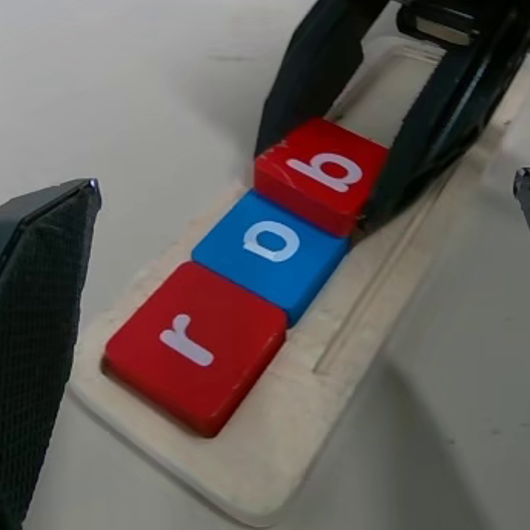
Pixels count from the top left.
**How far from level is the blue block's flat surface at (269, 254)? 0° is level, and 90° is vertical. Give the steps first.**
Normal (right, down, forward): x=-0.01, y=-0.63, z=-0.78
Up: x=-0.03, y=-0.62, z=-0.78
Result: 1 degree.

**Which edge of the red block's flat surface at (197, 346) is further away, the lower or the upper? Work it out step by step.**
Normal (right, down, forward): x=-0.03, y=-0.59, z=-0.81
Result: Upper.

